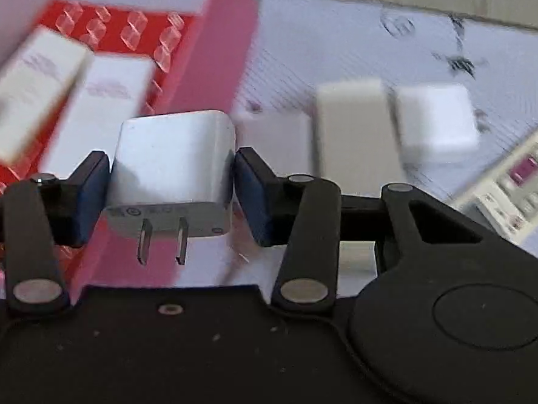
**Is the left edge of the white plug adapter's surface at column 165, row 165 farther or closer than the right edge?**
farther

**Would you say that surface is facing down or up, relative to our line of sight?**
up

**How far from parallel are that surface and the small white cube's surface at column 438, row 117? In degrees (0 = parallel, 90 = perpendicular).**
2°

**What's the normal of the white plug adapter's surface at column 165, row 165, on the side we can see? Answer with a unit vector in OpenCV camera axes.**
(-0.10, -0.46, -0.88)

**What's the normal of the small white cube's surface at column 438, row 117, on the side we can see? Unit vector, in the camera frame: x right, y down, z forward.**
(-0.08, -0.42, -0.90)

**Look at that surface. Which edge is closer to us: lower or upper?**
the lower edge

